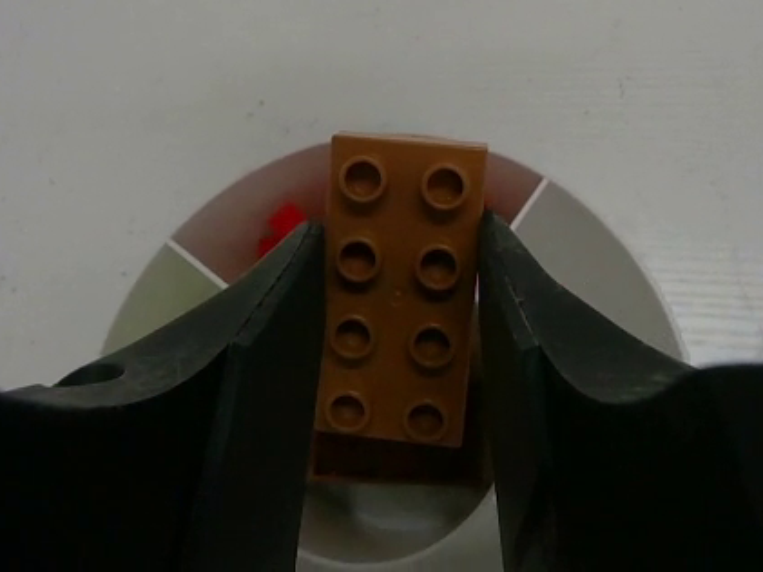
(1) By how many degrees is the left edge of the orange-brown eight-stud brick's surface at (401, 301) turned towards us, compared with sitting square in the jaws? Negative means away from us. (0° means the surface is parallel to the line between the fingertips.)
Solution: -1
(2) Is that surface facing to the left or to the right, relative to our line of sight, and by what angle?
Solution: Left by 4°
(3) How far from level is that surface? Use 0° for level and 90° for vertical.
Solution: 29°
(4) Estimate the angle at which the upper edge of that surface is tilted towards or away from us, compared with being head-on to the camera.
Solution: Towards by 15°
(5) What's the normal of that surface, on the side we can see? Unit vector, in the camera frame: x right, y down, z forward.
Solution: [-0.09, 0.24, -0.97]
